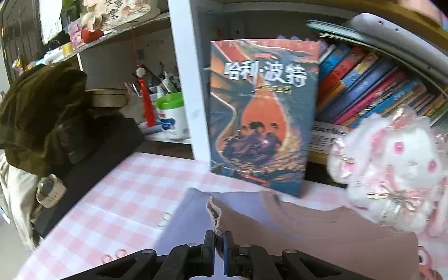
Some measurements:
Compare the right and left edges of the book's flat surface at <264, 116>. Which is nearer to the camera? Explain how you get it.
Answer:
Normal (right, down, forward): x=-0.51, y=0.23, z=-0.83
Result: Right.
